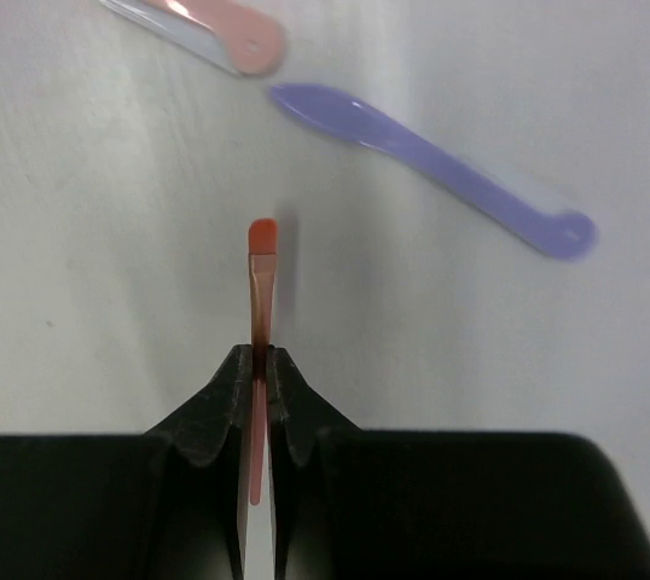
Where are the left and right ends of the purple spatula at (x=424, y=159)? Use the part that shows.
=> (x=276, y=78) and (x=587, y=251)
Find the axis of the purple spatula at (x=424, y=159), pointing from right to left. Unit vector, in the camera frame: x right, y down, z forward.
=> (-0.87, -0.43, -0.25)
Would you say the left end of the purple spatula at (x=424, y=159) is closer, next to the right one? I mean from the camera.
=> yes
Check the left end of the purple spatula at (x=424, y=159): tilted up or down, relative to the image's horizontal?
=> up
